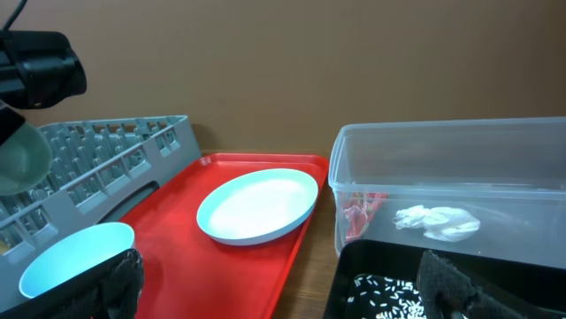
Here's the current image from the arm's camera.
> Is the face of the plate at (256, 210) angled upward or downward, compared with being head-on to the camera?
Upward.
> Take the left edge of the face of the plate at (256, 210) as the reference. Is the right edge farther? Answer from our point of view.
No.
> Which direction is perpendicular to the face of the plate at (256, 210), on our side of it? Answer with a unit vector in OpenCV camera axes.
x=-0.15, y=-0.88, z=-0.44
